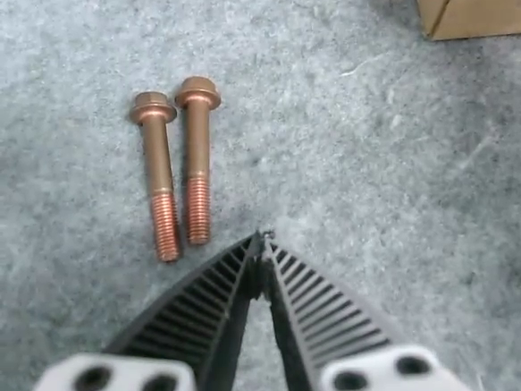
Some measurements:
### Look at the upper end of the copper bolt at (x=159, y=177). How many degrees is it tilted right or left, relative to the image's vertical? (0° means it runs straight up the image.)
Left by 6°.

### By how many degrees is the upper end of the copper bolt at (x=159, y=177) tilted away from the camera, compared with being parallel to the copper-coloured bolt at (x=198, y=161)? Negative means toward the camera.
3

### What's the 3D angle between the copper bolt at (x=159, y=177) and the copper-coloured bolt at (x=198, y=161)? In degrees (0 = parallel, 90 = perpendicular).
8°.

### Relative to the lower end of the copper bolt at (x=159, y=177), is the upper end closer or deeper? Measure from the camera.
Deeper.

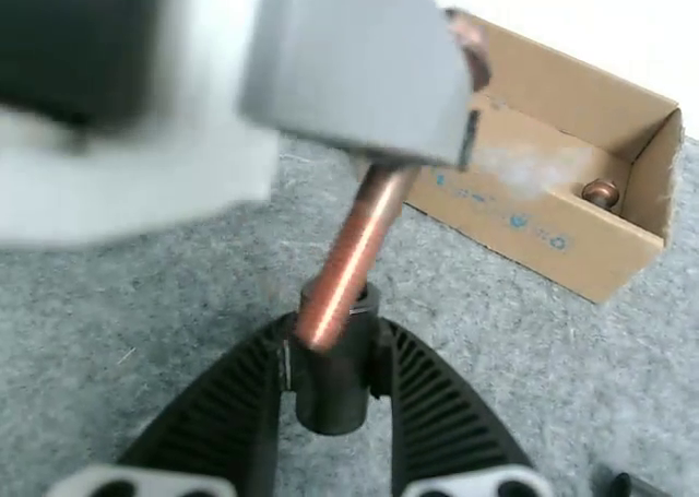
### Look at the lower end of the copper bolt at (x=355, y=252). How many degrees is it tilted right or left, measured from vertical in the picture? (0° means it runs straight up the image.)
Left by 25°.

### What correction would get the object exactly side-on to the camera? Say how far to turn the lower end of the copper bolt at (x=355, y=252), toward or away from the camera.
Turn it away from the camera by 2°.

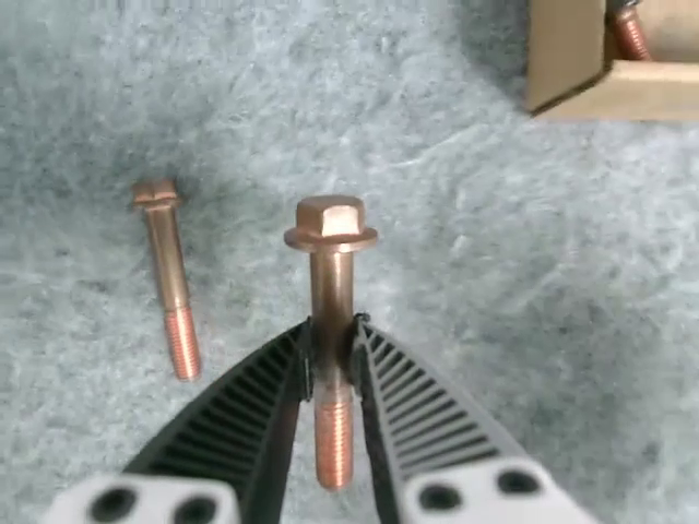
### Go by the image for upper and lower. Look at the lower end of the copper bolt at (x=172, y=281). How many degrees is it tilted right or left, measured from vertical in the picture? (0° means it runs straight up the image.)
Right by 10°.

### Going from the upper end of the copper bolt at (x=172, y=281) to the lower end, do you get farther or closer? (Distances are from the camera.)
Farther.

